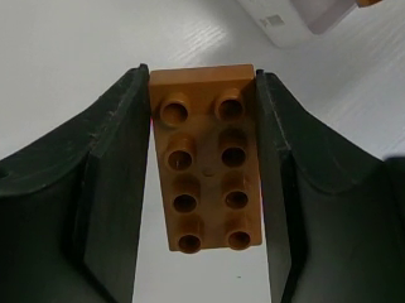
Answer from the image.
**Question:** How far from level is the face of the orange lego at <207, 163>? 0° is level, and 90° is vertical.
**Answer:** 29°.

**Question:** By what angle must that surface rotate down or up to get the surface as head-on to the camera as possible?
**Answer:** Turn it 34° up.

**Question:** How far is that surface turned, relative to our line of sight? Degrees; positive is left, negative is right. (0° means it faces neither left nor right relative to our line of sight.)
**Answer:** 2

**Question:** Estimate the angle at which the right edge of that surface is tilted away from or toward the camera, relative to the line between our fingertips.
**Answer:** 0°.

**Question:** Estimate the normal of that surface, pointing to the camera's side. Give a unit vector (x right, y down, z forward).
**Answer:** (-0.03, 0.54, -0.84)

